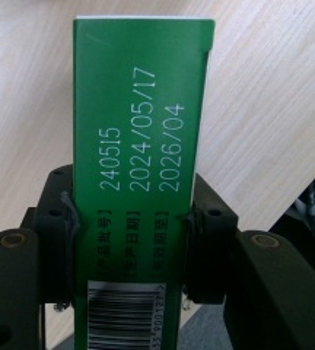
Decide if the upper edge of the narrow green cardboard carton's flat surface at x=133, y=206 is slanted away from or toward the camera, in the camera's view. toward
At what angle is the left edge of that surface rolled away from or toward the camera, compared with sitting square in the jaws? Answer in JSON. {"direction": "away", "degrees": 3}
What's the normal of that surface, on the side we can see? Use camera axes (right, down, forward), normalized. [0.14, 0.26, -0.96]
